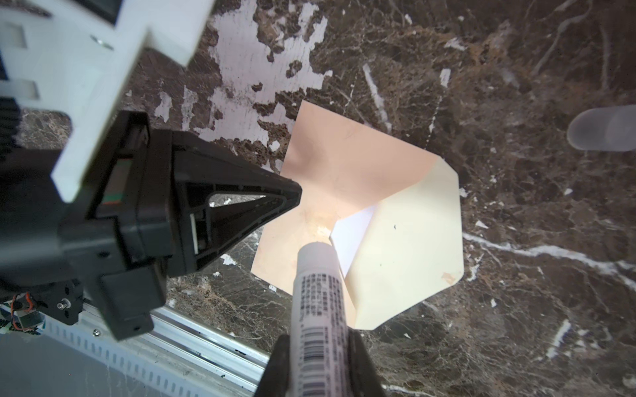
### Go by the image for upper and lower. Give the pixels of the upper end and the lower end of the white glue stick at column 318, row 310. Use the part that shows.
column 318, row 242 and column 318, row 396

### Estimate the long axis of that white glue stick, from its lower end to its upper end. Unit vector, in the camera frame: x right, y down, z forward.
(0.00, -0.57, 0.82)

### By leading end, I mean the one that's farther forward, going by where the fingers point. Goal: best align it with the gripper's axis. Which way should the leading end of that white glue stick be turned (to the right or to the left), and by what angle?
turn it left by 1 deg

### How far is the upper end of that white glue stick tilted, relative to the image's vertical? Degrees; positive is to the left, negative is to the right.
0

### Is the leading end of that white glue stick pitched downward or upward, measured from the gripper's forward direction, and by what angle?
up by 8 deg

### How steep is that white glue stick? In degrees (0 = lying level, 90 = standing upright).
69 deg

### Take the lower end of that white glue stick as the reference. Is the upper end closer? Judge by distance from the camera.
no

